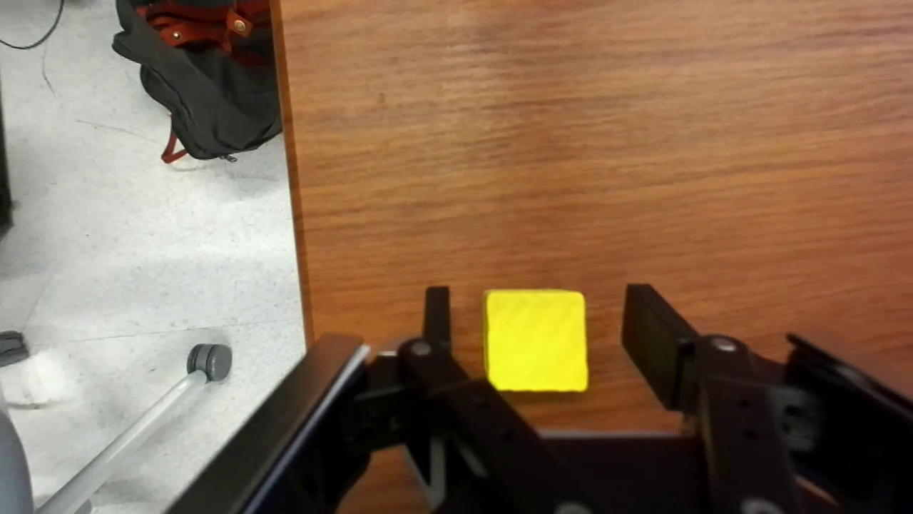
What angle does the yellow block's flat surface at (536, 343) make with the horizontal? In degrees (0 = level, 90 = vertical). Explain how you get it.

Normal (right, down, forward): [-0.10, -0.13, -0.99]
Up: [-0.04, -0.02, -1.00]
Result: 7 degrees.

